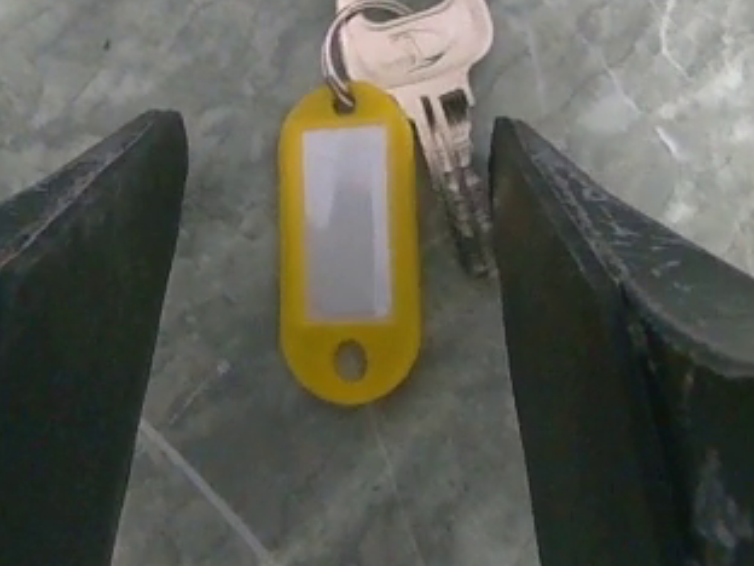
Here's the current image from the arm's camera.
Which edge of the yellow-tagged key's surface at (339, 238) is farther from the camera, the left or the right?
left
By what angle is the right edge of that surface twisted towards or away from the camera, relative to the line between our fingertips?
5 degrees towards
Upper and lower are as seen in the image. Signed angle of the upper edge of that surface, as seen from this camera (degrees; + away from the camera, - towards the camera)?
6
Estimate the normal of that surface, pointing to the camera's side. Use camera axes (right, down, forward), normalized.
x=-0.10, y=-0.05, z=-0.99
